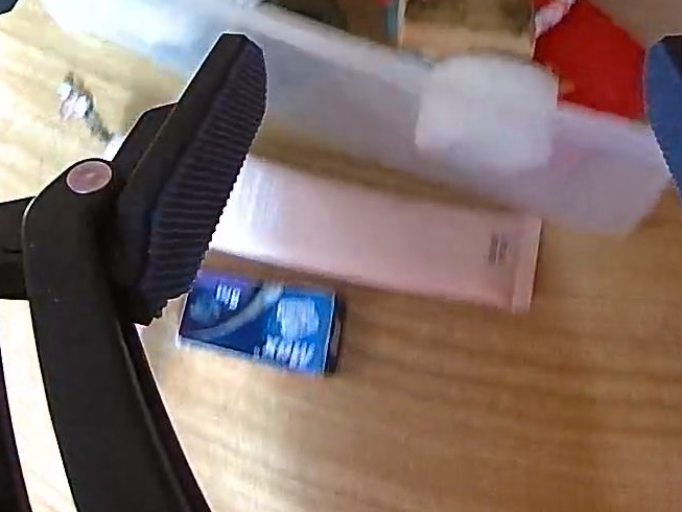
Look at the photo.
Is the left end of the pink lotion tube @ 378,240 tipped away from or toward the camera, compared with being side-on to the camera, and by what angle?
6° away
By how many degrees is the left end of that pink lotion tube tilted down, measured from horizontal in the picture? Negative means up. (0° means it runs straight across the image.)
-12
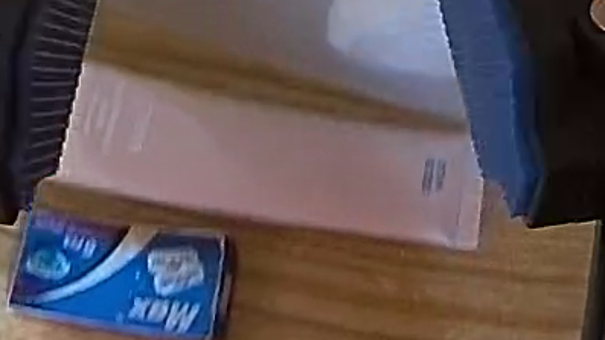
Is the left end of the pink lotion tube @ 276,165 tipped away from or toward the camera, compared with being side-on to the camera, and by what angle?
8° away
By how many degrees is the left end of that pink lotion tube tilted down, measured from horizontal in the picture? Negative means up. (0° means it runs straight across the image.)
-11
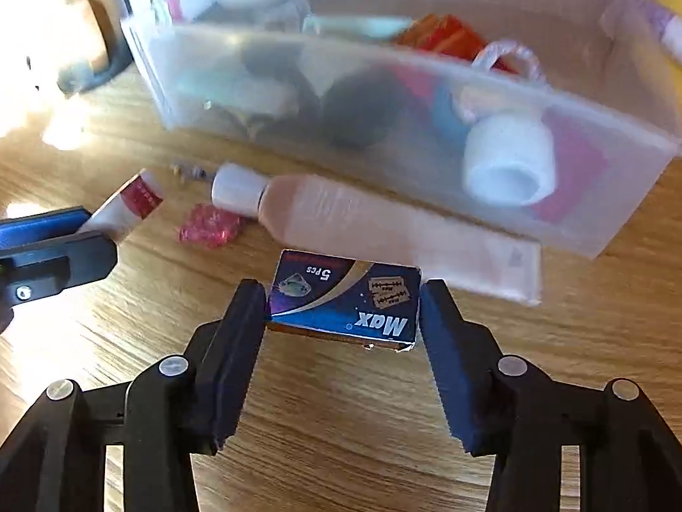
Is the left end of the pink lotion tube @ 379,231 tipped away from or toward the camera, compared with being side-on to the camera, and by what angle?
5° away
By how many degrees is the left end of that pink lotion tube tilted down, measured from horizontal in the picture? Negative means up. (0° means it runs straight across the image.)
-16
